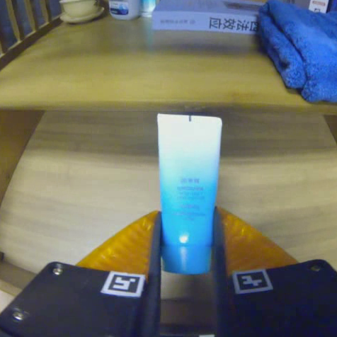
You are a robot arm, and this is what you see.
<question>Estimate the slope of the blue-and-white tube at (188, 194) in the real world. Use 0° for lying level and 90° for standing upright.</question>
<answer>33°.</answer>
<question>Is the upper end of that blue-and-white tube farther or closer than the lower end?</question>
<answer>Closer.</answer>
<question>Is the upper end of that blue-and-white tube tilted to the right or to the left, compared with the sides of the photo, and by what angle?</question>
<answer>Left by 1°.</answer>
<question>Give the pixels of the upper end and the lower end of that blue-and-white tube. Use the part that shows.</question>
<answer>(187, 113) and (189, 275)</answer>
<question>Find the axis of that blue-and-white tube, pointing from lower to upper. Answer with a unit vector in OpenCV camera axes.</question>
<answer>(-0.01, -1.00, -0.08)</answer>
